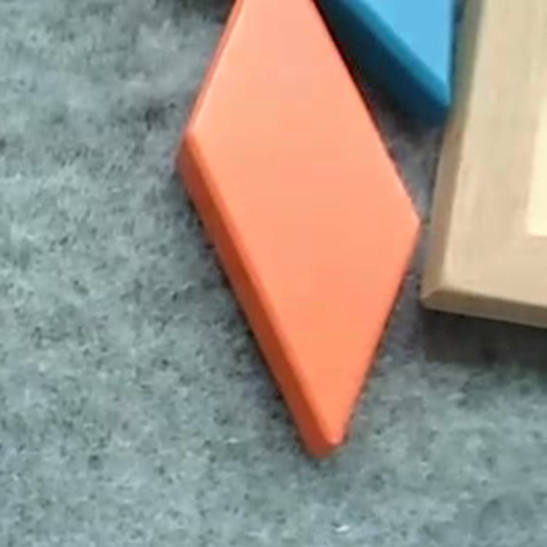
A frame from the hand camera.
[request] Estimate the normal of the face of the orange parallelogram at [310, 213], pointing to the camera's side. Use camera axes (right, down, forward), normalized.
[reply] (0.20, -0.30, -0.93)
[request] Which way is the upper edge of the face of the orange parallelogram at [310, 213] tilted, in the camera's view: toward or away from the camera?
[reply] Away
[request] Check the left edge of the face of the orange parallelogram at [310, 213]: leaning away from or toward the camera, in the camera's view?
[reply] Toward
